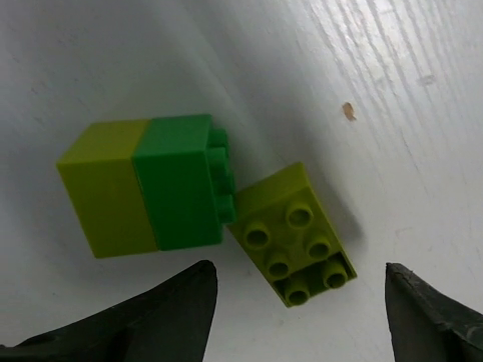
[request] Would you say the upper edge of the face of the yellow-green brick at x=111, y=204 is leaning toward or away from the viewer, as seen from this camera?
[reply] Toward.
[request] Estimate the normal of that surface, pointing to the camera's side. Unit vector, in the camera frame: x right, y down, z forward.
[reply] [-0.01, 0.45, -0.89]
